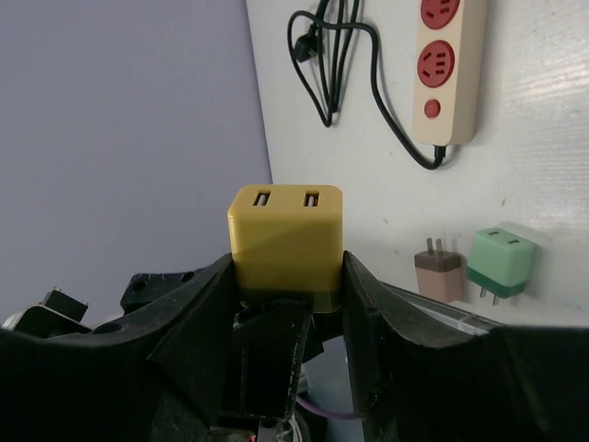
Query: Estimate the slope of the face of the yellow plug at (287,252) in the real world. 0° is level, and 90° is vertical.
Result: 59°.
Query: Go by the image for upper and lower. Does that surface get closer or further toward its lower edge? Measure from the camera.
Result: Further.
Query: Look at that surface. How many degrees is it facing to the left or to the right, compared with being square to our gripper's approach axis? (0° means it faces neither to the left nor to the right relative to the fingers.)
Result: Left by 5°.
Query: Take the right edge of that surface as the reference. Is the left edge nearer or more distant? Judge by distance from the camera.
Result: More distant.
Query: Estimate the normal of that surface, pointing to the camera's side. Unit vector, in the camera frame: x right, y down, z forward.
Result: [-0.11, 0.40, -0.91]
